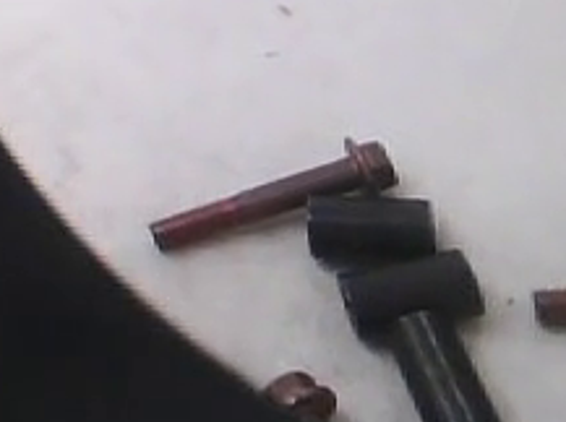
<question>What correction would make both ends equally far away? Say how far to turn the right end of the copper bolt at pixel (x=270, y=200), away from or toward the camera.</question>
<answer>turn it away from the camera by 1°</answer>
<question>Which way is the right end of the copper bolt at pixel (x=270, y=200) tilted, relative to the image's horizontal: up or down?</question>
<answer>up</answer>
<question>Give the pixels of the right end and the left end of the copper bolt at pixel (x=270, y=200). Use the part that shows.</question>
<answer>(x=389, y=158) and (x=155, y=240)</answer>
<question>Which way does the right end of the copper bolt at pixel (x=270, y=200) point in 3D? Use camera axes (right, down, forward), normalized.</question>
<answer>x=0.93, y=-0.37, z=-0.01</answer>
